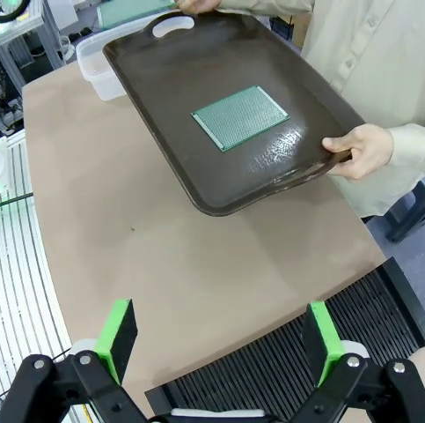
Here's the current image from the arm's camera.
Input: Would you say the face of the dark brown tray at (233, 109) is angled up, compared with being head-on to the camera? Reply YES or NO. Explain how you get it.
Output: Normal (right, down, forward): (0.01, -0.41, -0.91)
Result: YES
